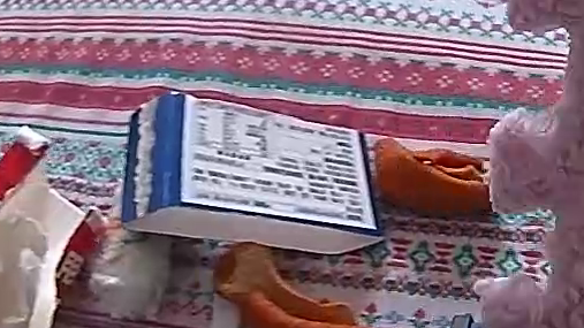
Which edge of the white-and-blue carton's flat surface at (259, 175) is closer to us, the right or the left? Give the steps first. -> Normal (right, down, forward): x=0.33, y=-0.61, z=-0.72
Result: Left.
